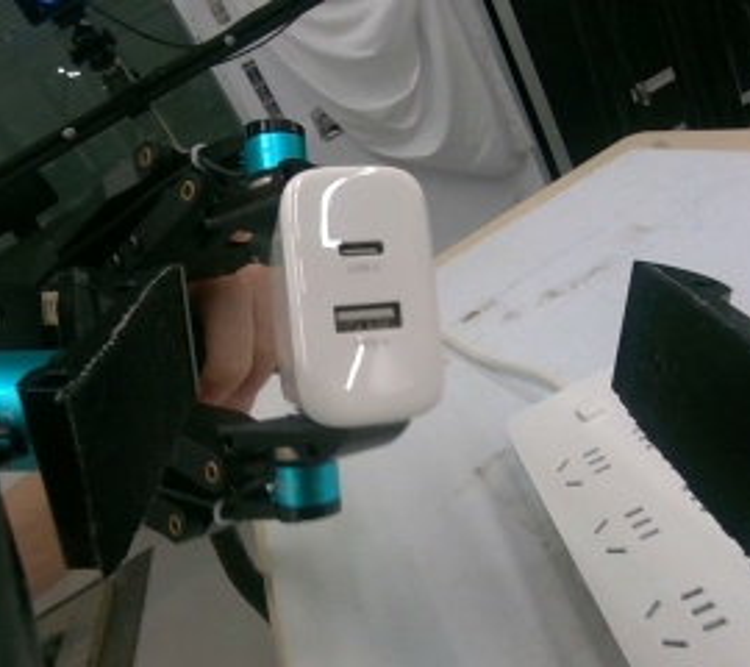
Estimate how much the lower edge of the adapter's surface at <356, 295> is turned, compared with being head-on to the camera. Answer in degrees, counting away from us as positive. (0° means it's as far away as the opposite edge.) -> -11
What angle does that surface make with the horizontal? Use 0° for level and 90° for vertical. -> 67 deg
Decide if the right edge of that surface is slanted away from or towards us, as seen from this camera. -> away
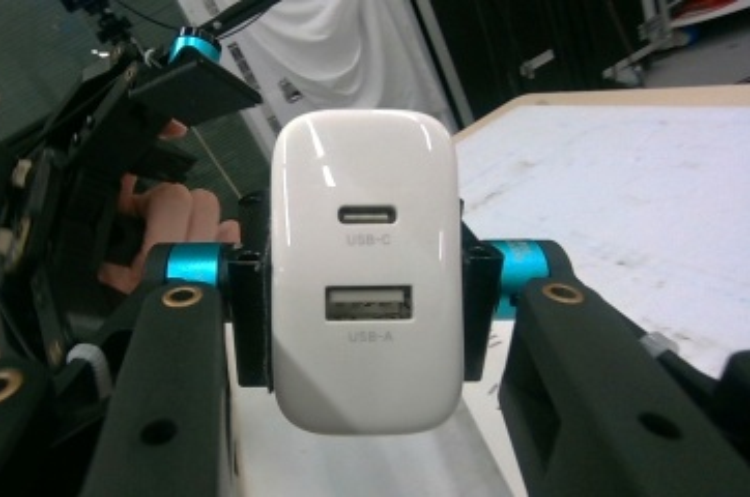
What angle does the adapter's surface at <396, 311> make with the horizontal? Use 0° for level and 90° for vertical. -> 67 deg
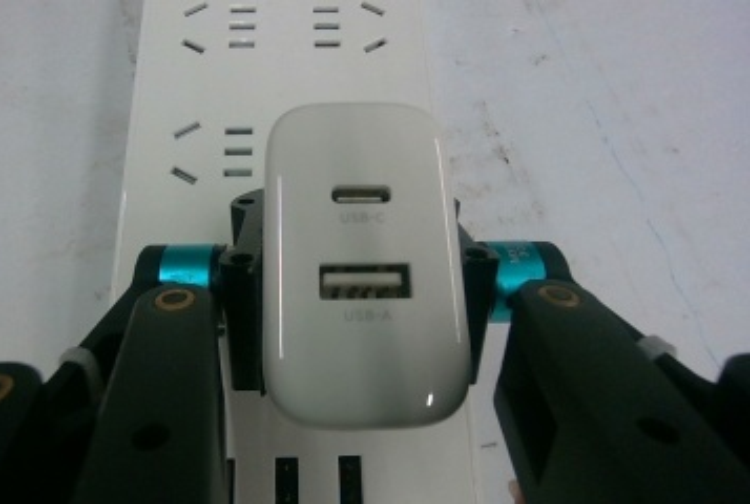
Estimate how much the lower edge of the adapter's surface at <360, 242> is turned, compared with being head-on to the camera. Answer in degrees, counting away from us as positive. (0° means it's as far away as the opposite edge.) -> -19
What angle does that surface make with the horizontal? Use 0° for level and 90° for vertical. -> 1 deg
